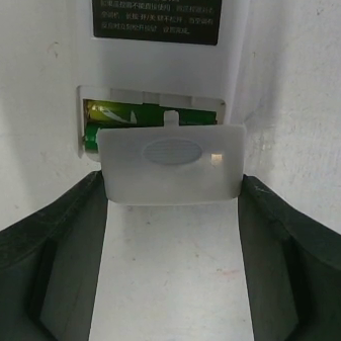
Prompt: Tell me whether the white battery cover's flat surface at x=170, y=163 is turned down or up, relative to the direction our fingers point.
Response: Up.

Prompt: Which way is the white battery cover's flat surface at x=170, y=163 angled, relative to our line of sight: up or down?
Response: Down.

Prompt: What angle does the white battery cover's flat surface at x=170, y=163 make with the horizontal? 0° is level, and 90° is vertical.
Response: 7 degrees.

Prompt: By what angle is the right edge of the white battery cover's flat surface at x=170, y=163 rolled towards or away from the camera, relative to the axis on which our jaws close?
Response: Away from the camera by 1 degree.

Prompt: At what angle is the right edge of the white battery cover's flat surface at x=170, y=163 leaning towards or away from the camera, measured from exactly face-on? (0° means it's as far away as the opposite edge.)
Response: 0 degrees.

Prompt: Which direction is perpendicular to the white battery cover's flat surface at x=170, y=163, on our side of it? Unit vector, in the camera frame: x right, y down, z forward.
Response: x=0.00, y=0.52, z=-0.85

